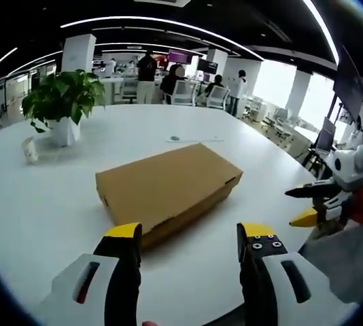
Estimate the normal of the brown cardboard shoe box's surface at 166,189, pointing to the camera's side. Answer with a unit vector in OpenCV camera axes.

x=0.15, y=-0.78, z=-0.60

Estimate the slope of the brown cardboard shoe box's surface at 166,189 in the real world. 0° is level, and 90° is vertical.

2°

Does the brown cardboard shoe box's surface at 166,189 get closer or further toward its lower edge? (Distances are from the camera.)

closer

